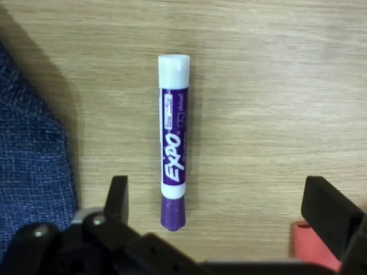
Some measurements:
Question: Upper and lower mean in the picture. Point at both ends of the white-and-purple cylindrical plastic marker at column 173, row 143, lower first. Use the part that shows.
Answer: column 173, row 230 and column 173, row 54

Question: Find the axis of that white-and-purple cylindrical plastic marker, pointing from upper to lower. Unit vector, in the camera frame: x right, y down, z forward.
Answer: (-0.01, 0.94, 0.35)

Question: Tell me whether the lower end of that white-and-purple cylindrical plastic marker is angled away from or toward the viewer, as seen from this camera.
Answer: away

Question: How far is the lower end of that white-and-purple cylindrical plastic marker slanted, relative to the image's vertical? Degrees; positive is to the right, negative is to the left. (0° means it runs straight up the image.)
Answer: 0

